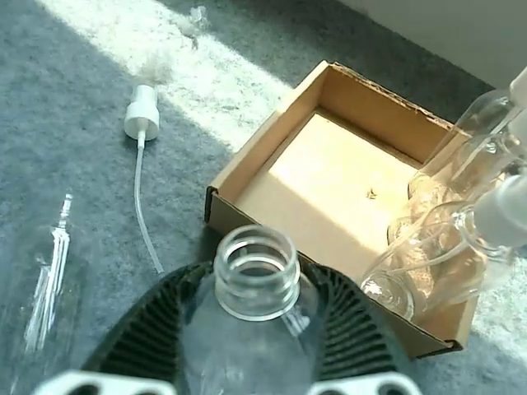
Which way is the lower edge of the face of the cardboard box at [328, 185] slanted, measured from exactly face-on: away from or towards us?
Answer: Towards us
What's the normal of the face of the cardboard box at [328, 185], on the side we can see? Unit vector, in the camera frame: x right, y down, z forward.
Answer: (0.17, -0.52, -0.83)
